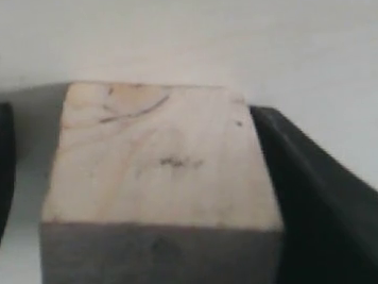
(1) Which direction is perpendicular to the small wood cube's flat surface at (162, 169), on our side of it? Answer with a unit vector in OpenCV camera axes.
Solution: (0.05, -0.79, -0.61)
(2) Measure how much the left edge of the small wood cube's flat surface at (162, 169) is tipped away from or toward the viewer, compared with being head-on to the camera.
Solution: 2° toward the viewer
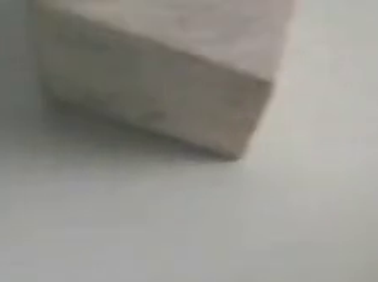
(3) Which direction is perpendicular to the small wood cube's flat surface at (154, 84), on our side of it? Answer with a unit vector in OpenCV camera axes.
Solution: (-0.26, 0.90, -0.35)
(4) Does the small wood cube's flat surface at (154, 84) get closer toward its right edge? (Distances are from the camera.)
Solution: yes
